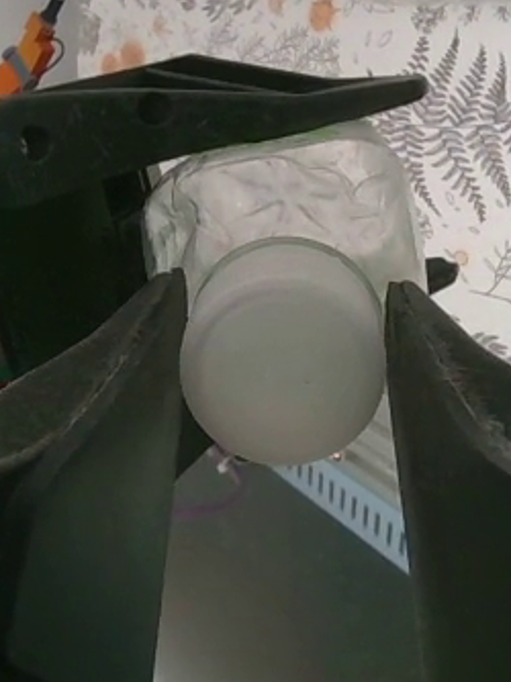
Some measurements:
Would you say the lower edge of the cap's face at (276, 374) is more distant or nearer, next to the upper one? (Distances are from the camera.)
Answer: More distant
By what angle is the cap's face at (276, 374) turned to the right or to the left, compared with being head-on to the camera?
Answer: 2° left
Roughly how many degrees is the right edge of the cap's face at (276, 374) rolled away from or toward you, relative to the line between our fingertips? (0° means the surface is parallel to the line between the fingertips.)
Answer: 0°
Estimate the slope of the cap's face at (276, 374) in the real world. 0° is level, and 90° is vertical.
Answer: 49°
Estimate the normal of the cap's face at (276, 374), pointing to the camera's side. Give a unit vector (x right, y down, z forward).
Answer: (-0.06, 0.28, -0.96)
